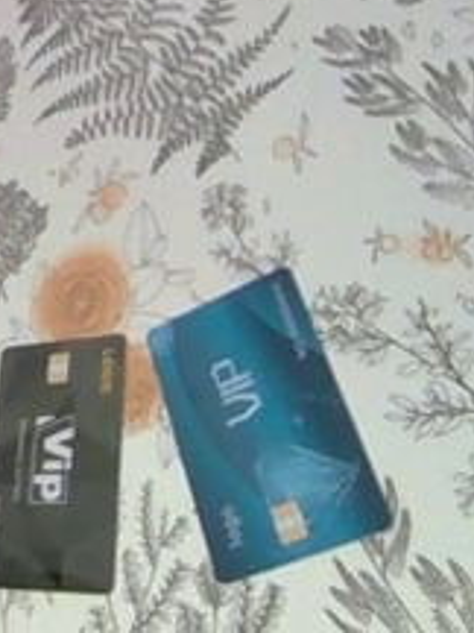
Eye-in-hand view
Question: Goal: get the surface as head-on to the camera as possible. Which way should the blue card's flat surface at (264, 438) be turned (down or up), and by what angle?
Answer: Turn it down by 21°.

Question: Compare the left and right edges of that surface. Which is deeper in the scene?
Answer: Left.

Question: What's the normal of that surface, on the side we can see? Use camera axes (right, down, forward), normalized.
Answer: [-0.50, -0.37, -0.78]

